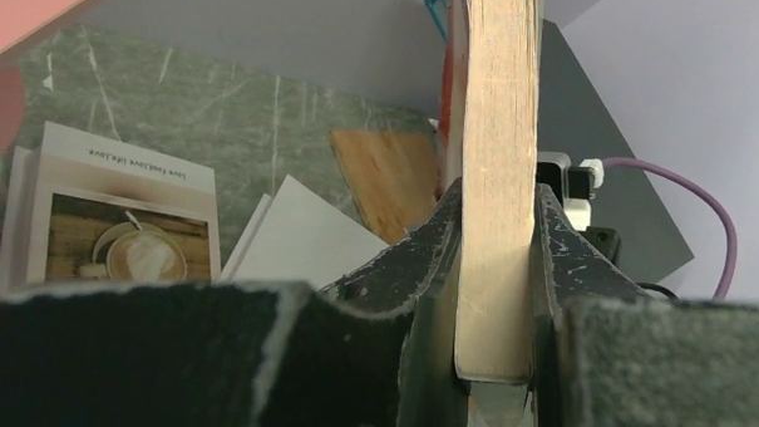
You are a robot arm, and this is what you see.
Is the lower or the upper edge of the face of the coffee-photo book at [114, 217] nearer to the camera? Lower.
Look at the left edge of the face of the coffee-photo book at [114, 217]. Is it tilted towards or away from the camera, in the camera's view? Towards.
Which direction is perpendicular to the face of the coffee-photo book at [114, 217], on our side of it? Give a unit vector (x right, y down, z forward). (0.73, -0.44, -0.53)
